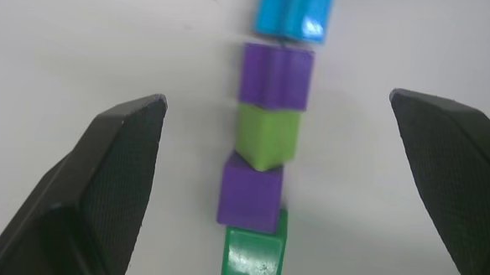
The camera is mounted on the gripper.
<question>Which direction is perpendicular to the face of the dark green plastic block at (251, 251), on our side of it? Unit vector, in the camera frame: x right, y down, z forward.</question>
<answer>x=-0.14, y=0.25, z=-0.96</answer>
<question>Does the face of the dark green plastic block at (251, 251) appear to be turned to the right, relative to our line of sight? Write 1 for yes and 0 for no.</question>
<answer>0</answer>
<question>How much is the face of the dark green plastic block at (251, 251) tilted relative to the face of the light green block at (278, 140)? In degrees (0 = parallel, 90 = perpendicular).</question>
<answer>44 deg</answer>
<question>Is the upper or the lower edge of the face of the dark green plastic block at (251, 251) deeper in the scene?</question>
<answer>Lower</answer>
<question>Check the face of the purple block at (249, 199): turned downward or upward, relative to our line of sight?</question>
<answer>Down</answer>
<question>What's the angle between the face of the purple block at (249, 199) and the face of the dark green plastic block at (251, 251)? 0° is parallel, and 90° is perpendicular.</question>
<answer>2 deg</answer>
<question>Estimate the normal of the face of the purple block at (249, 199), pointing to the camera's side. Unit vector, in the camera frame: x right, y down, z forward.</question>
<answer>x=-0.11, y=0.23, z=-0.97</answer>
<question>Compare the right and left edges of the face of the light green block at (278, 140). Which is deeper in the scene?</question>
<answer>Right</answer>
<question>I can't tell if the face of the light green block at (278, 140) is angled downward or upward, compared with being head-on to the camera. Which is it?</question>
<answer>Down</answer>
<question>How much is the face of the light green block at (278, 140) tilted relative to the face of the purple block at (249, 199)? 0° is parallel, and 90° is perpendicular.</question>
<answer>42 deg</answer>
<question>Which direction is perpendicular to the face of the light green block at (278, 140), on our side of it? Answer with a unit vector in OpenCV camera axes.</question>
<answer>x=0.56, y=0.37, z=-0.74</answer>
